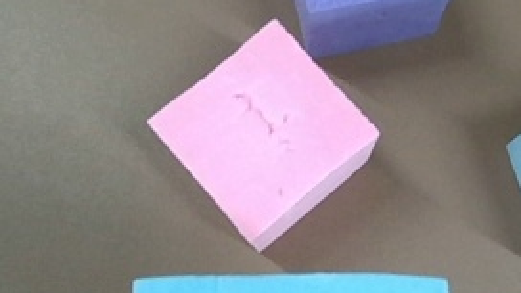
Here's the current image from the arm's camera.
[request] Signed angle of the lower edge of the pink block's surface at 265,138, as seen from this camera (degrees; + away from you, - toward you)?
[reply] -12
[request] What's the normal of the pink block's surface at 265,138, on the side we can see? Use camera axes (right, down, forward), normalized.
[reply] (-0.08, -0.19, -0.98)
